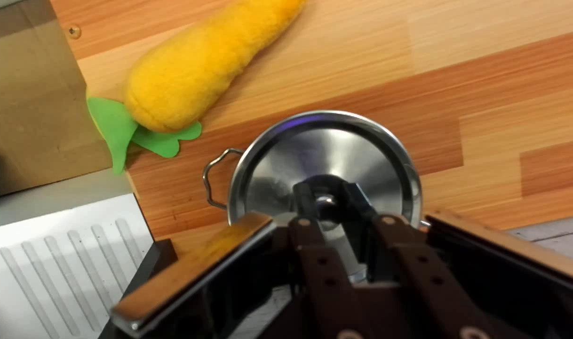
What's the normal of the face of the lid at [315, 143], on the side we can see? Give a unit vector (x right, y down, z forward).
x=0.03, y=0.22, z=-0.97
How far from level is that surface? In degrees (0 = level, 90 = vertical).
6 deg
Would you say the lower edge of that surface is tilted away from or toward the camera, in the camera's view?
Away from the camera
